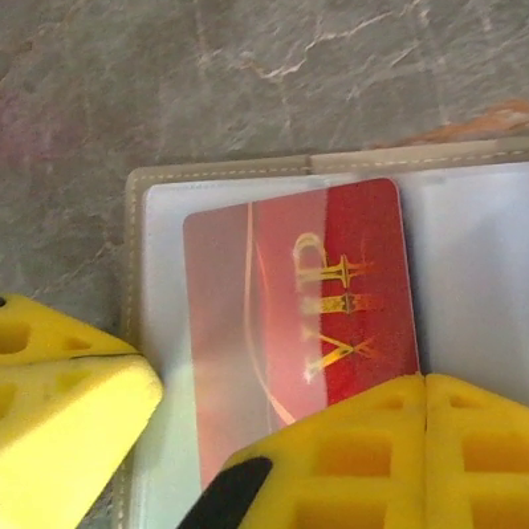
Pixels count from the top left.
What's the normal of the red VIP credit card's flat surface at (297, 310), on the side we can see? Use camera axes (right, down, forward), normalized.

x=-0.72, y=0.01, z=-0.70

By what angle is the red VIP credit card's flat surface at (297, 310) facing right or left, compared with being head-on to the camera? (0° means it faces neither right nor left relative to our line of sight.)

42° left

